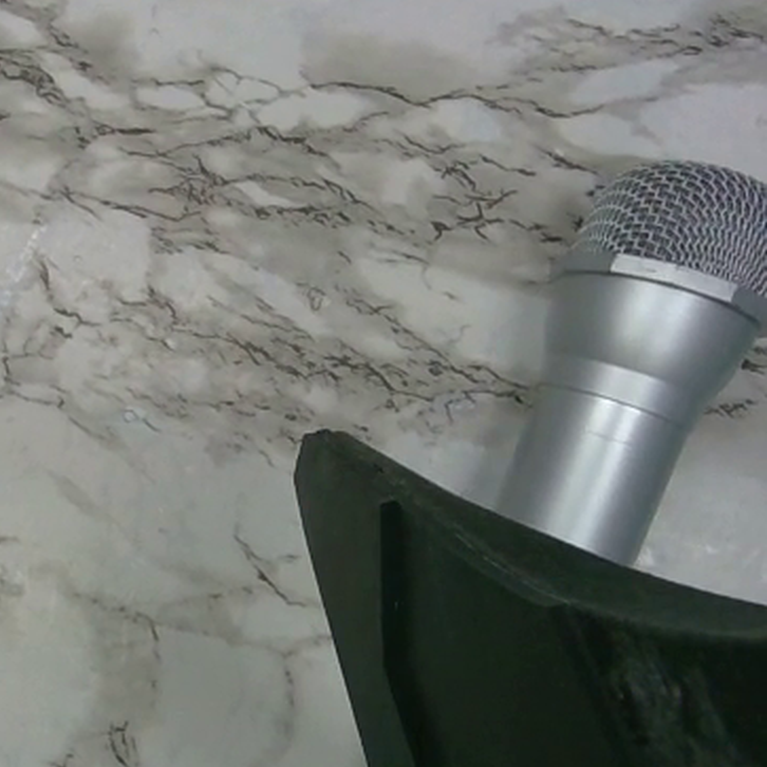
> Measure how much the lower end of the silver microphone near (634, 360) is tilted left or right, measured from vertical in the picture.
left by 18 degrees
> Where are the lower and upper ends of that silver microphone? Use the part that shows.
(572, 545) and (699, 163)
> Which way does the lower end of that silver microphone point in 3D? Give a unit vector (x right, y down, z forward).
x=-0.28, y=0.96, z=0.08
